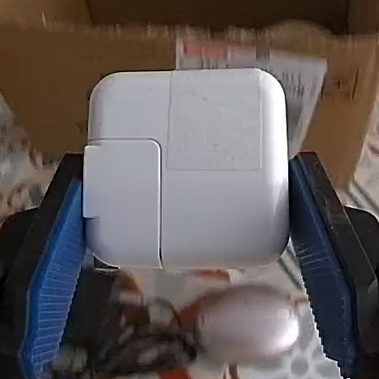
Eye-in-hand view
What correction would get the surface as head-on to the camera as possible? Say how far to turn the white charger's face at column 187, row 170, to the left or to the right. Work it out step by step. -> Normal (right, down, forward): (-0.07, -0.07, -1.00)
Result: Turn it 4 degrees right.
